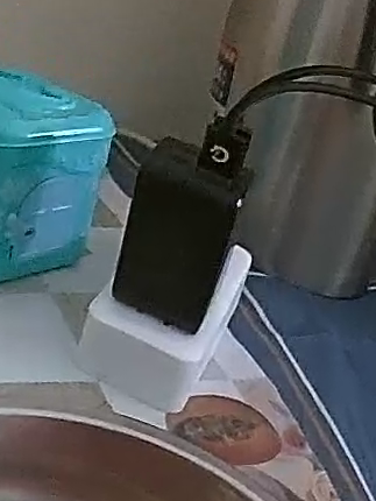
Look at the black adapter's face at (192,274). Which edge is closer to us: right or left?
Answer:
Right
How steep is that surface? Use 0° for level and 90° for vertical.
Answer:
88°
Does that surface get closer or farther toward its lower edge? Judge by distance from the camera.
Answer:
Farther
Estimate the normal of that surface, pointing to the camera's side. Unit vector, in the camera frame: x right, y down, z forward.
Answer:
x=-0.24, y=0.43, z=-0.87
